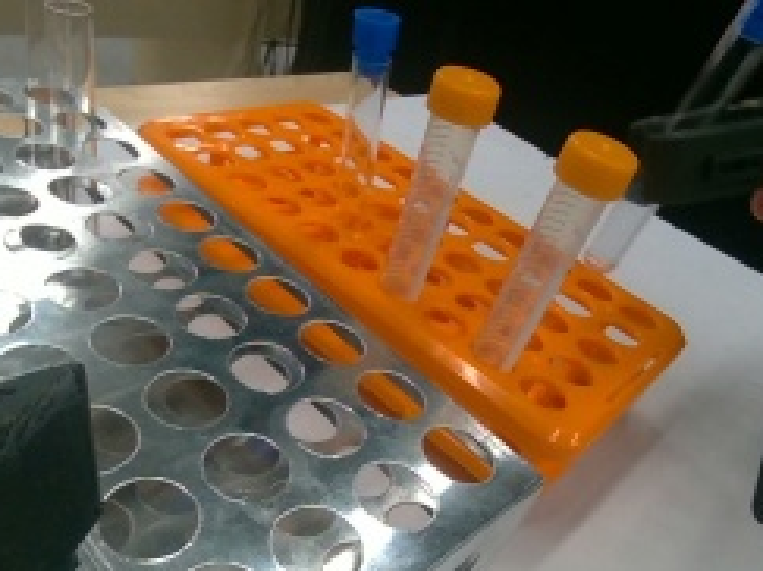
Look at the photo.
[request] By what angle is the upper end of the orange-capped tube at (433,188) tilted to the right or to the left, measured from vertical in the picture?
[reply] to the right by 17°
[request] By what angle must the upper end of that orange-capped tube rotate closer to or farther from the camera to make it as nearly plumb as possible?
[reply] turn it farther from the camera by 8°
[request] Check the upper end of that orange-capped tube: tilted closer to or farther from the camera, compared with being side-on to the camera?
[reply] closer to the camera
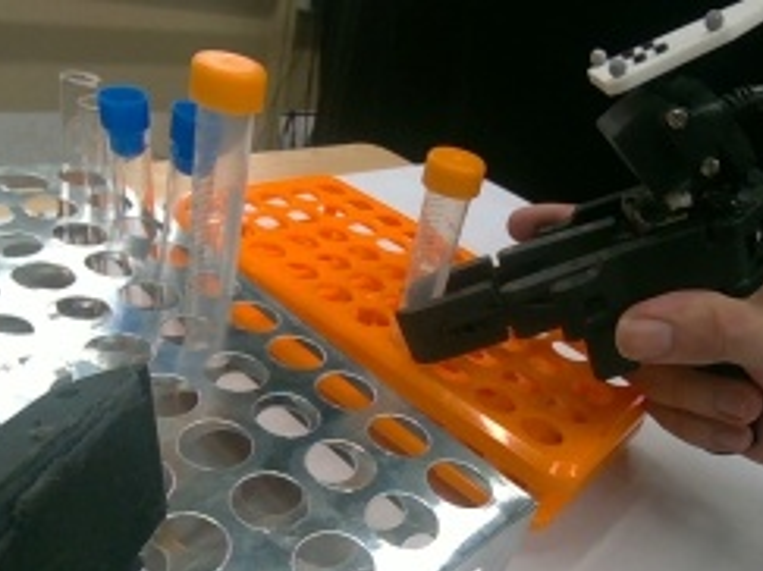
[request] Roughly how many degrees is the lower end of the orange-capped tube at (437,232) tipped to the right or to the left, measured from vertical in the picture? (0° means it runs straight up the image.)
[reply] to the left by 14°
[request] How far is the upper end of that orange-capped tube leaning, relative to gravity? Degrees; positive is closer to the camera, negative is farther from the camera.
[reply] 7
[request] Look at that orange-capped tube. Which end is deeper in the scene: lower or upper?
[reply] the lower end
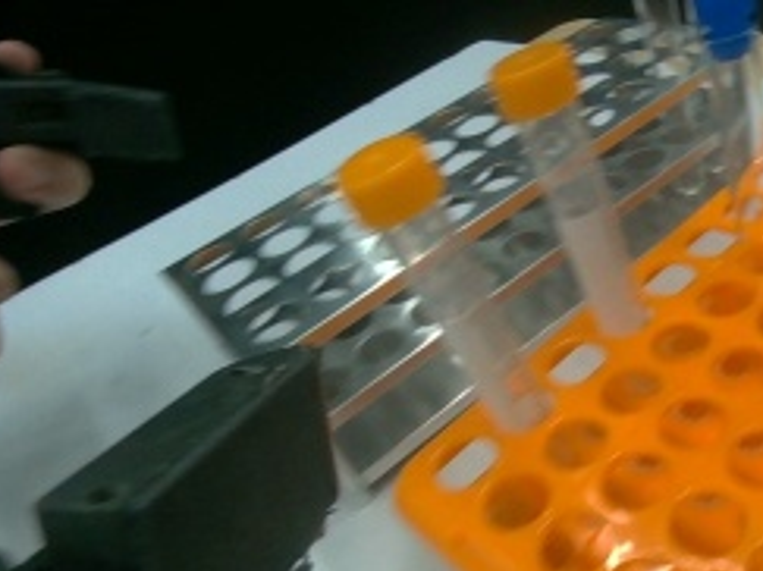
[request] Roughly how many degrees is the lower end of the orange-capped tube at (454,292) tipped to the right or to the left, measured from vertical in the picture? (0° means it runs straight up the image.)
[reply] to the right by 29°
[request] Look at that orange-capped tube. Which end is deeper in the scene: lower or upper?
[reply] the lower end
